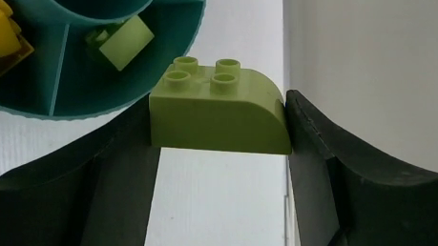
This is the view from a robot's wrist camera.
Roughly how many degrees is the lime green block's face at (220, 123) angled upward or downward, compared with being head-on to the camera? 31° downward
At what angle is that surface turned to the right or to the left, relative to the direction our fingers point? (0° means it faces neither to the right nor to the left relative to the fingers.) 2° to the left
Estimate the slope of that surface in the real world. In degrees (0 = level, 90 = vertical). 48°
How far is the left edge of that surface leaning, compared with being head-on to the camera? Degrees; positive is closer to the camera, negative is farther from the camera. -5
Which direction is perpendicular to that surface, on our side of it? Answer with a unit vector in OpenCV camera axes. [-0.08, 0.51, -0.85]
